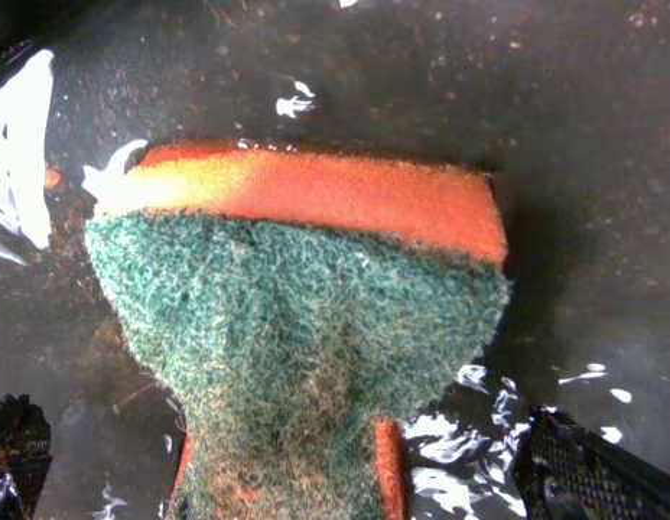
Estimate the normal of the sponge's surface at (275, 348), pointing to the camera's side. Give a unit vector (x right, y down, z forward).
[0.01, 0.27, -0.96]

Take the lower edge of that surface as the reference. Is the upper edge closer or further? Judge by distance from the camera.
Closer.

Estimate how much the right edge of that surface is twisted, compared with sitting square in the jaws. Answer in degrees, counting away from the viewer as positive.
-6

